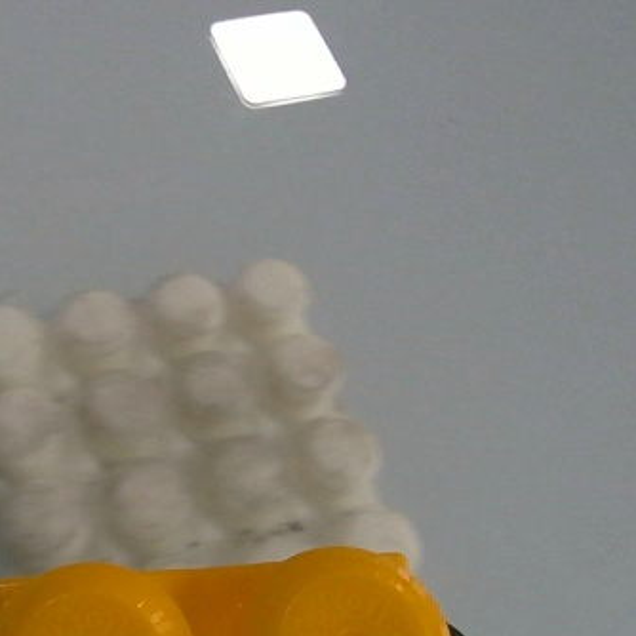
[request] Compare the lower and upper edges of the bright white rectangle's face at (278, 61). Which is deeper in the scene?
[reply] Upper.
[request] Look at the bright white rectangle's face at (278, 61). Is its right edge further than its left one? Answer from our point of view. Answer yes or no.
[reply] Yes.
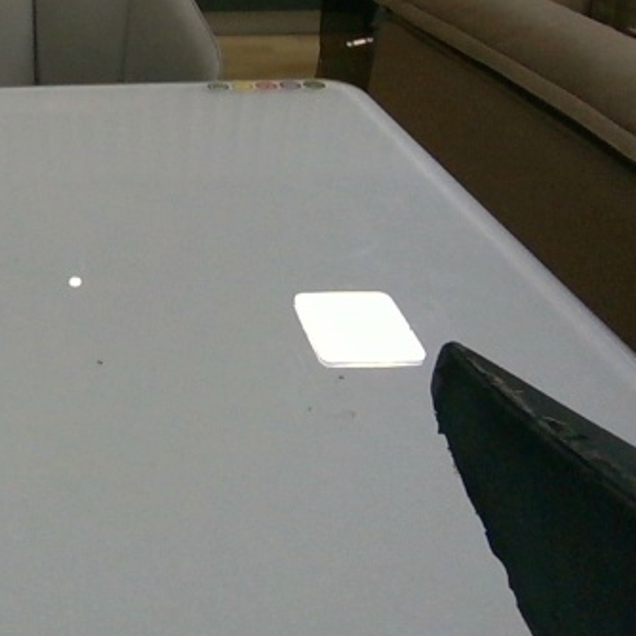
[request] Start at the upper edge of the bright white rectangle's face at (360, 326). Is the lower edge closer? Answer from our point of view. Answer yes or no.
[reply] Yes.
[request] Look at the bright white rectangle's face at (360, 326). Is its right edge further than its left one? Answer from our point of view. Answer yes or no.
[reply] Yes.
